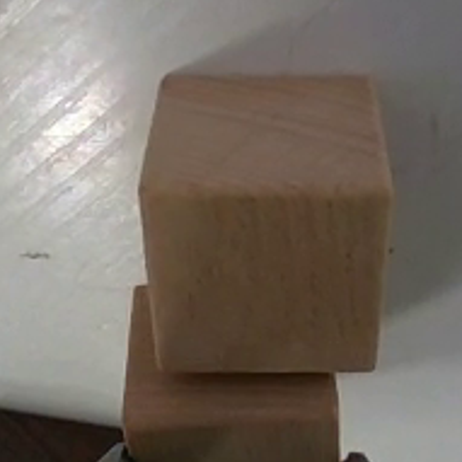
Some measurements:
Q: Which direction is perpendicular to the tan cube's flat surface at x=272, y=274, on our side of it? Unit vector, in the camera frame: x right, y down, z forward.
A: x=-0.04, y=0.54, z=-0.84
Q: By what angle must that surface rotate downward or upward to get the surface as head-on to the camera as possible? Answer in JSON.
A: {"turn": "up", "degrees": 35}
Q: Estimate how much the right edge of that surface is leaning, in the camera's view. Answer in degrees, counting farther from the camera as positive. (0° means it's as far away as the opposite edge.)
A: 0
